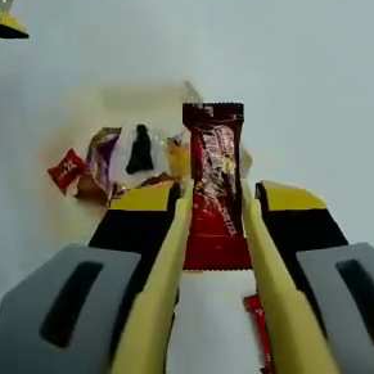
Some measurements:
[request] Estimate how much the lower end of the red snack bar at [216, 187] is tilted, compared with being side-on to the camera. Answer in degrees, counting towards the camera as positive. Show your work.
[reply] Ends: lower [219, 270]; upper [213, 103]
Axis, upper to lower (right, down, forward): [-0.03, 0.91, -0.40]
Result: 26
